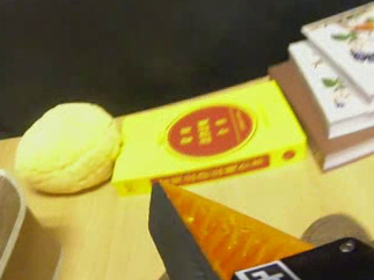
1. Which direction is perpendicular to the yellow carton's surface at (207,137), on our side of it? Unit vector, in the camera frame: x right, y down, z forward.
[-0.20, -0.72, -0.66]
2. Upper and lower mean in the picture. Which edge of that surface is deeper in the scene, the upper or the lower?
The upper edge.
